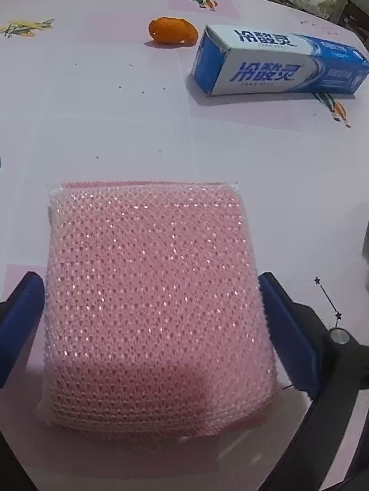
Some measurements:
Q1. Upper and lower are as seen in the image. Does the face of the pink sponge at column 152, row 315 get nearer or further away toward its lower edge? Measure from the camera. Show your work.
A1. Normal (right, down, forward): (0.18, -0.41, -0.89)
Result: nearer

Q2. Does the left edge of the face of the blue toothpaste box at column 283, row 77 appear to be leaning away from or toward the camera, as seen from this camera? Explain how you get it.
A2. Normal (right, down, forward): (0.35, 0.90, -0.25)
Result: toward the camera

